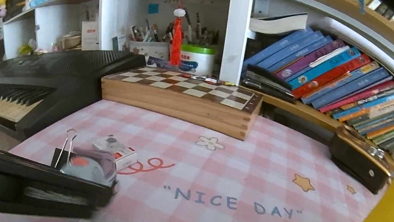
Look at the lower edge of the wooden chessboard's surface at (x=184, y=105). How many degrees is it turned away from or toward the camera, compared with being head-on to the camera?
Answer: 11° away.
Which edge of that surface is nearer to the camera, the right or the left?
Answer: Right.
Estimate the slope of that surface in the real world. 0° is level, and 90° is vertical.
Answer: 84°.
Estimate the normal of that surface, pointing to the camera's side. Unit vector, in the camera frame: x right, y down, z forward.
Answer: x=-0.37, y=0.20, z=-0.91
